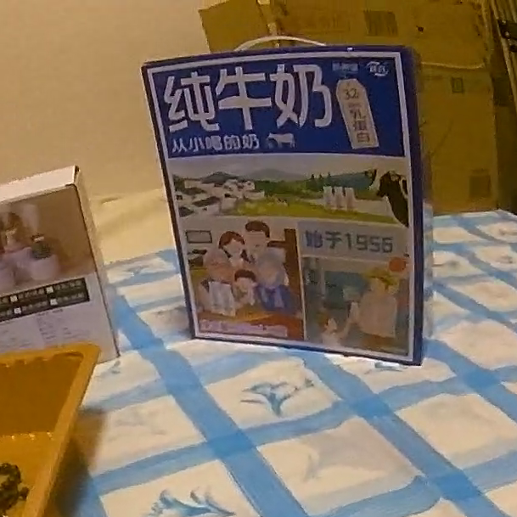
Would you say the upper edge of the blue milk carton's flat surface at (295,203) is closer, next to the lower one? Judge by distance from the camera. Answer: yes
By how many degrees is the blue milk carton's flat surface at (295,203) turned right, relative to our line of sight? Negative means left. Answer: -17
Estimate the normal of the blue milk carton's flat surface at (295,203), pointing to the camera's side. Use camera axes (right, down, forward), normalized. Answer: [-0.34, 0.29, -0.90]
